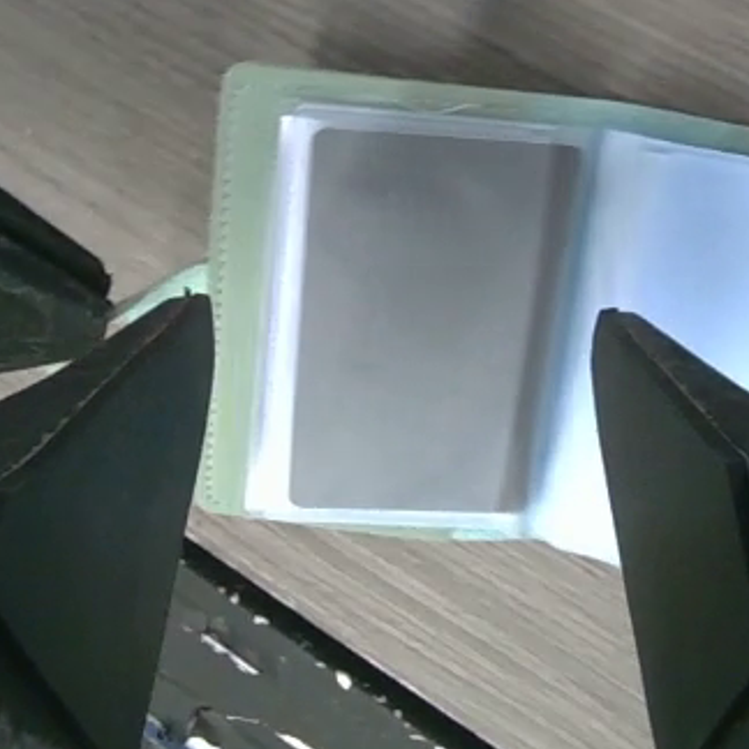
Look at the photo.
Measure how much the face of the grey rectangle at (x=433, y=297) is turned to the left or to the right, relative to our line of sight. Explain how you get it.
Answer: Normal (right, down, forward): (0.02, 0.49, -0.87)
Result: To the right by 5 deg.
